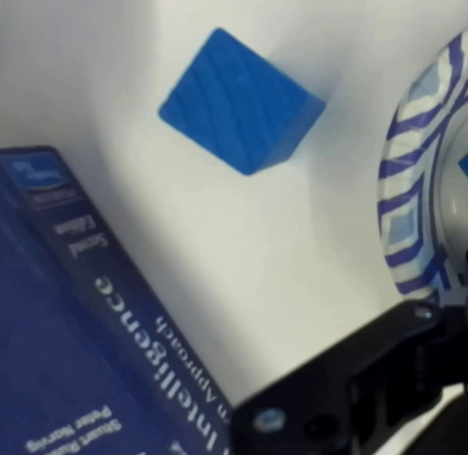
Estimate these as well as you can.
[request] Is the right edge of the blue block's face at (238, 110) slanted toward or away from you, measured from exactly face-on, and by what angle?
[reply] 12 deg toward
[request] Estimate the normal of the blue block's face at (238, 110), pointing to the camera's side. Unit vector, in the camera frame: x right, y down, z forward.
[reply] (-0.21, 0.18, -0.96)
